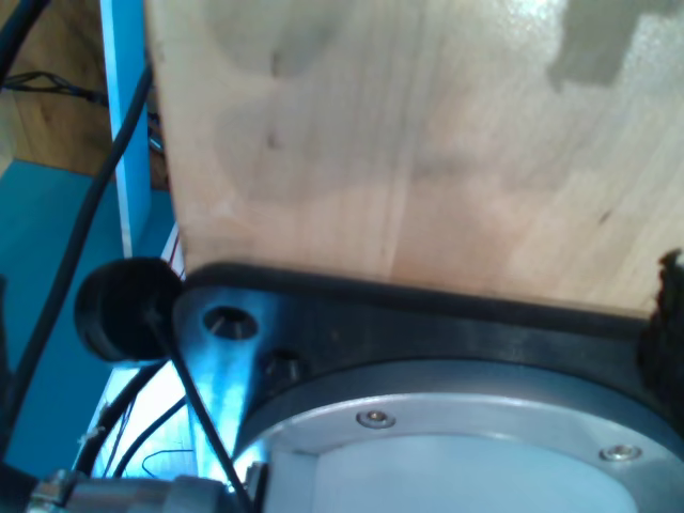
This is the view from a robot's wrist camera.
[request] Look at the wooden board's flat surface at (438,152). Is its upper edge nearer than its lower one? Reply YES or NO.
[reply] YES
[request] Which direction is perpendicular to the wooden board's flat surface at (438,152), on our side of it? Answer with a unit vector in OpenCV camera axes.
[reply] (-0.09, 0.72, -0.68)
